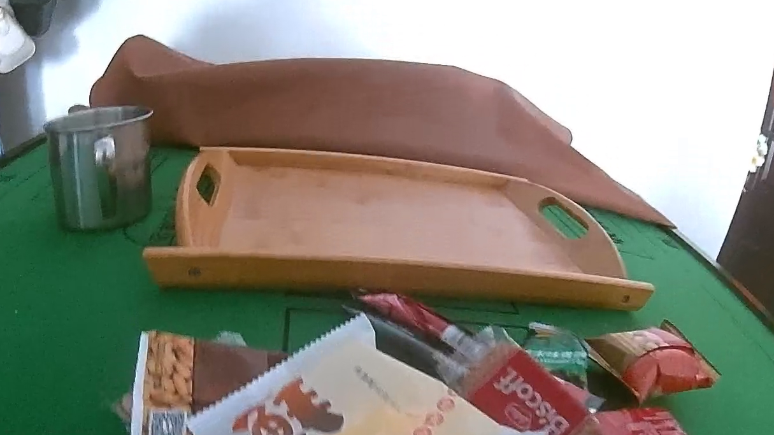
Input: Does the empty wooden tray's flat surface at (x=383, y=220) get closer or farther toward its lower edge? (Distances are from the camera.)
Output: closer
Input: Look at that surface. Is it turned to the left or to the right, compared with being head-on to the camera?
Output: to the right
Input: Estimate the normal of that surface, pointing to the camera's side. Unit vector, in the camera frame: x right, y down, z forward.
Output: [0.16, -0.92, -0.36]
